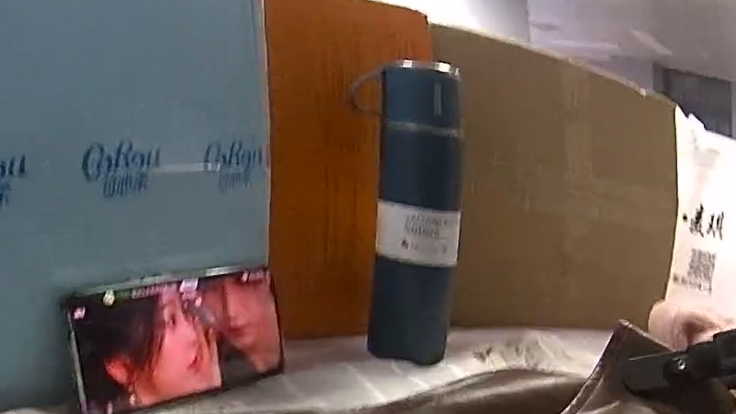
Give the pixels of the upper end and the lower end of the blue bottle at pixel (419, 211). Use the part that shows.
(418, 61) and (407, 361)
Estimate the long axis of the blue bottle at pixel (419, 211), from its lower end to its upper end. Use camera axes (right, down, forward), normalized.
x=0.06, y=-1.00, z=-0.07
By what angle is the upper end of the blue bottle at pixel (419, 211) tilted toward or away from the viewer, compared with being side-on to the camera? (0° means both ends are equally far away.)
toward by 4 degrees
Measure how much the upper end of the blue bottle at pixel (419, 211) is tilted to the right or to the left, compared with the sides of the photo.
right by 2 degrees
